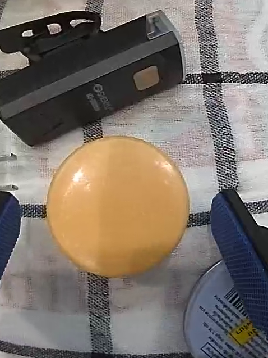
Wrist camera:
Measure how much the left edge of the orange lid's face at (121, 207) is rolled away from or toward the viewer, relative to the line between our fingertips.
Away by 7 deg.
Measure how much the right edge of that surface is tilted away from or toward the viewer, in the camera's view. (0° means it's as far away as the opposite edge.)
Toward by 6 deg.
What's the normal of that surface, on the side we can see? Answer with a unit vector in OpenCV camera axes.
x=-0.07, y=-0.12, z=-0.99
